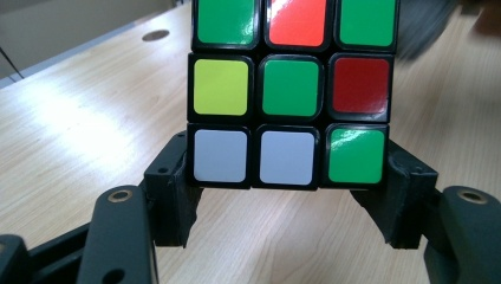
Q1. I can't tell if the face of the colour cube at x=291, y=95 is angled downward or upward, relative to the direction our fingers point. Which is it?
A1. upward

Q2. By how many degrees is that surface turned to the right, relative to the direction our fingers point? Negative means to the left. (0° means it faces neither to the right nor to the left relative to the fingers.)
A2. -1

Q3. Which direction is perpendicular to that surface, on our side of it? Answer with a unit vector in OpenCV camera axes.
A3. (-0.02, 0.09, -1.00)

